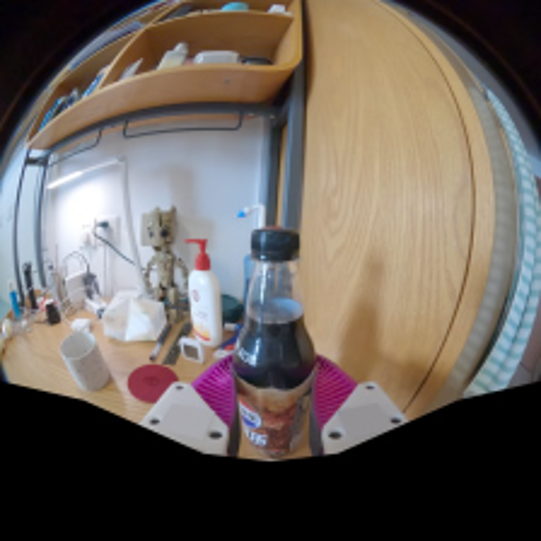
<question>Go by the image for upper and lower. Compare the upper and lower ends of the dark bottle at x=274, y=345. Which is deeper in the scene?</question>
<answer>the lower end</answer>
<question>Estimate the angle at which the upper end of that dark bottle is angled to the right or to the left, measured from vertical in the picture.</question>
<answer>1 degree to the right</answer>
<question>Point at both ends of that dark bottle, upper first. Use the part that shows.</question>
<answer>x=274, y=228 and x=272, y=457</answer>
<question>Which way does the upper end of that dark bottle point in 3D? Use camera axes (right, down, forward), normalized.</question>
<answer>(0.00, -1.00, -0.09)</answer>
